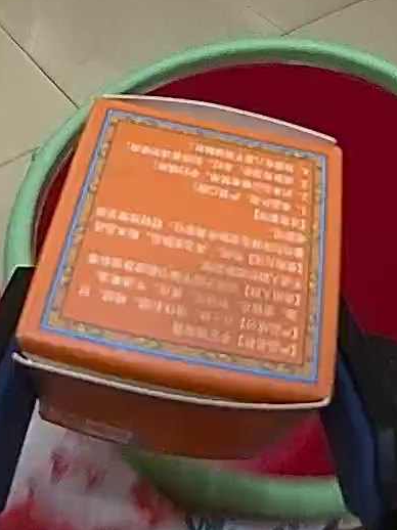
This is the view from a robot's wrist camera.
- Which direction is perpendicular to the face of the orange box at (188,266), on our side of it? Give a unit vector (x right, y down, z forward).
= (0.16, -0.45, -0.88)
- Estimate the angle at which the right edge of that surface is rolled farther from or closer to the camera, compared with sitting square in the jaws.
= 7 degrees farther
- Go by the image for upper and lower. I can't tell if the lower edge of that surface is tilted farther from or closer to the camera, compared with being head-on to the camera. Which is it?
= closer
